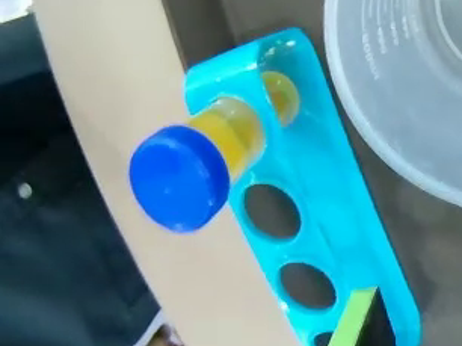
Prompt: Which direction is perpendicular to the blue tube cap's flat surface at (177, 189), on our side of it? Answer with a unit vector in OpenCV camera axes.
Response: (-0.35, 0.37, -0.86)

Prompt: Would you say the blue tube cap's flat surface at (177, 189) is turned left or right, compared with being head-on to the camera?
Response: left

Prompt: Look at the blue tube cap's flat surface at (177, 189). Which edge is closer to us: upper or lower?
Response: the upper edge

